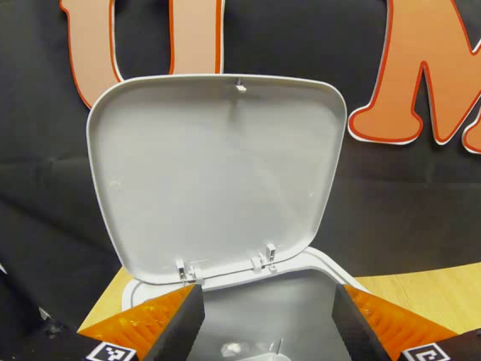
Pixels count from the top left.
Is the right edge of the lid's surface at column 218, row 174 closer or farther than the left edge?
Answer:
Farther.
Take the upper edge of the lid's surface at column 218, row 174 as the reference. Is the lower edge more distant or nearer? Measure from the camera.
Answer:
More distant.
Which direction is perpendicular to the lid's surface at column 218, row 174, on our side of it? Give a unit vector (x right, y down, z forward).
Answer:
(0.38, 0.43, -0.82)
